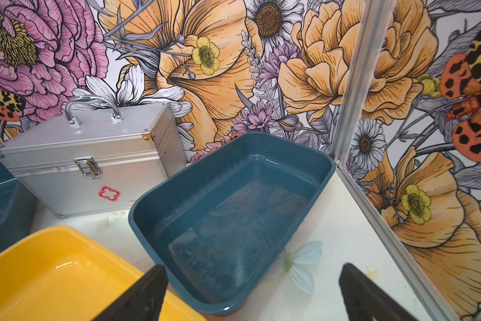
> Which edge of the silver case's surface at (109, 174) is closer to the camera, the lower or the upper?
The upper edge.
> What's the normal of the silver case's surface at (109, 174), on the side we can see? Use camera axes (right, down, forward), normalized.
x=0.10, y=0.57, z=-0.82
